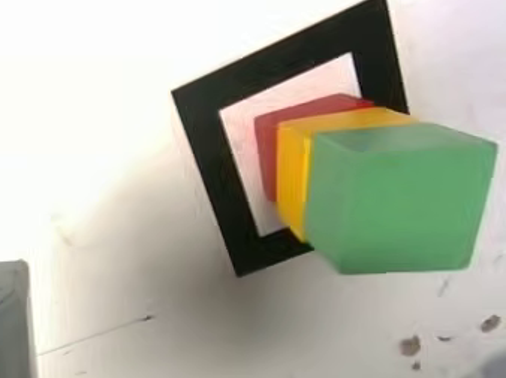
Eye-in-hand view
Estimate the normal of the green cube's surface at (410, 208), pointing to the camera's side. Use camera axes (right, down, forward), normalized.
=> (0.10, 0.35, -0.93)
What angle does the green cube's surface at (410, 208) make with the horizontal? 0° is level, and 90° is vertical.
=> 9 degrees.
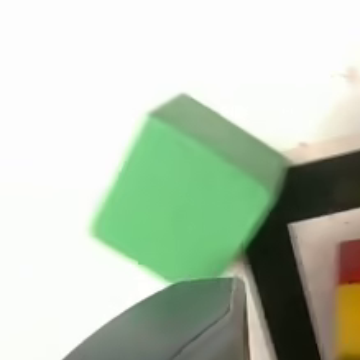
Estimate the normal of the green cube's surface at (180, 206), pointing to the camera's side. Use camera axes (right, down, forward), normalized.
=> (-0.18, 0.24, -0.95)
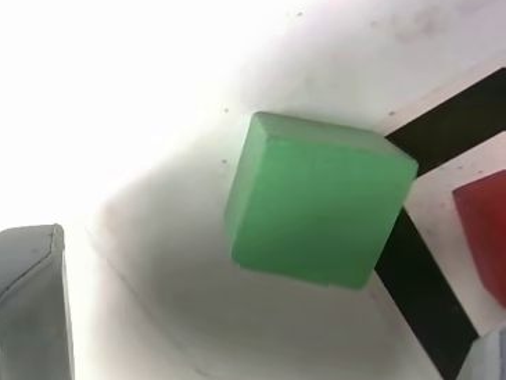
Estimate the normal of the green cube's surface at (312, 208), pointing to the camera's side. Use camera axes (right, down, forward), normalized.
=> (0.11, 0.28, -0.95)
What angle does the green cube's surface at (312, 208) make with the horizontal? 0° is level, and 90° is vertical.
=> 1 degree.
